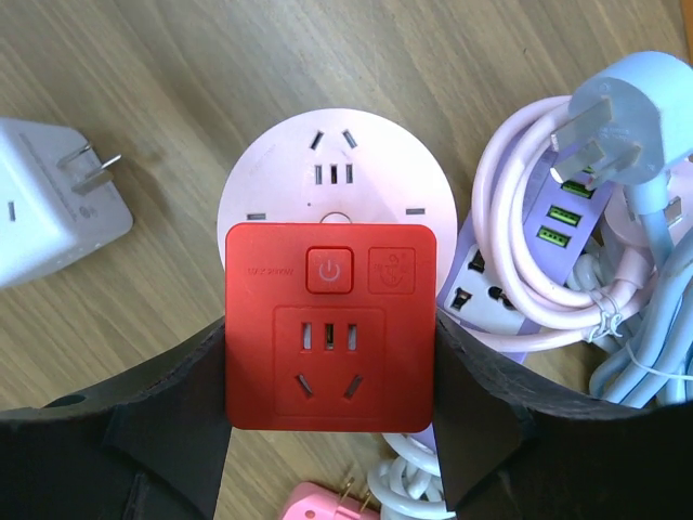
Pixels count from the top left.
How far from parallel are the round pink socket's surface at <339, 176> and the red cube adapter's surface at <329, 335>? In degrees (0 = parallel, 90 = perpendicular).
2 deg
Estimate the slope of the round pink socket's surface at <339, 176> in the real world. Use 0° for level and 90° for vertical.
9 deg
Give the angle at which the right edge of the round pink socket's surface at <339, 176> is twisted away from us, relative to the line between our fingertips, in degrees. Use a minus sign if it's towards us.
-2
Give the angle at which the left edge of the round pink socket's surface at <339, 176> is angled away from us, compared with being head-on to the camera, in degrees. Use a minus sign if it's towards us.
4
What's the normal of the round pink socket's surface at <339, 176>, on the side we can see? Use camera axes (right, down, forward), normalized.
(-0.04, 0.04, -1.00)
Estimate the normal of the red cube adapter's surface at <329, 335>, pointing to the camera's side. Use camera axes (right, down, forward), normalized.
(-0.02, 0.05, -1.00)
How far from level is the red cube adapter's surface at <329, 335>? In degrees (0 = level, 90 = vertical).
9 deg
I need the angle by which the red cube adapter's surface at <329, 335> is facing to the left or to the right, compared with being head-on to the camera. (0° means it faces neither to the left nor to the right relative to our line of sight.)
3 deg left
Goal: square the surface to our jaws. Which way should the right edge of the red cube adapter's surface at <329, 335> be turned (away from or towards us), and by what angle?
0 deg
